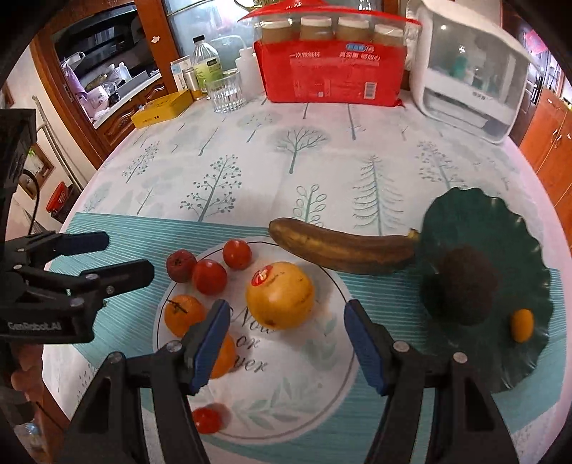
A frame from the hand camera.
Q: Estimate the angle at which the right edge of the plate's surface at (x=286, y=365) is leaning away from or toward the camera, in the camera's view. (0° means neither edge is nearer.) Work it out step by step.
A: Normal (right, down, forward): (-0.12, -0.54, -0.83)
Result: 7° toward
